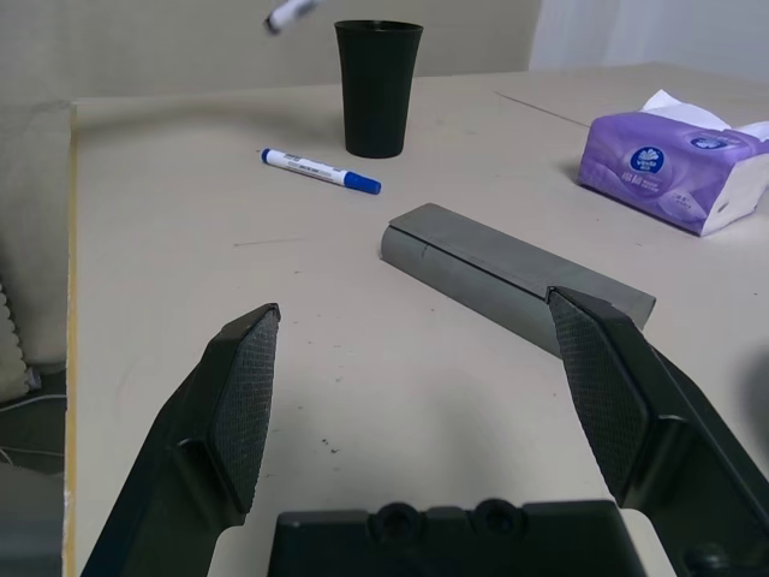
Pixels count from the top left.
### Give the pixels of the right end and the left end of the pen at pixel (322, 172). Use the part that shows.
(380, 188) and (261, 154)

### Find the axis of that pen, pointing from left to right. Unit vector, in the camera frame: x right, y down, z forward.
[0.87, 0.33, -0.36]

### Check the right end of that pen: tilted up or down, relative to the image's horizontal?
Down

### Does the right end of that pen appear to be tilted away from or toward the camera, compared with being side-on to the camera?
Toward the camera

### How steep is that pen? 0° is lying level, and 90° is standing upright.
1°

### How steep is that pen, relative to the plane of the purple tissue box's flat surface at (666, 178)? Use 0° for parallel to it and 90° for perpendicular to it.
25°

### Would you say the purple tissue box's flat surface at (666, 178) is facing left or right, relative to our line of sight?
Left

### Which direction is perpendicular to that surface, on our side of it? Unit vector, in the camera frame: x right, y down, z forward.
[-0.81, 0.26, -0.52]

